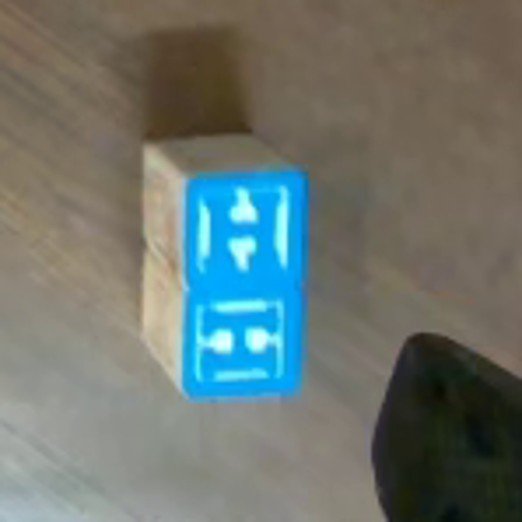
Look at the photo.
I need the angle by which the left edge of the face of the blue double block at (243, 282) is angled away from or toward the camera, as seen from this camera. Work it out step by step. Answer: Normal (right, down, forward): [0.39, 0.39, -0.84]
Result: Toward by 24 degrees.
